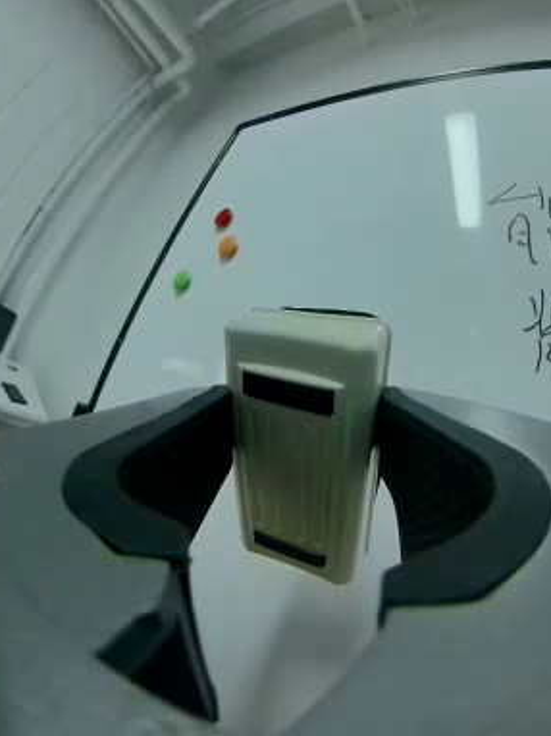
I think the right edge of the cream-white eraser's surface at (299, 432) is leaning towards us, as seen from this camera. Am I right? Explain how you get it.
Normal (right, down, forward): x=-0.43, y=0.34, z=-0.84
Result: Yes
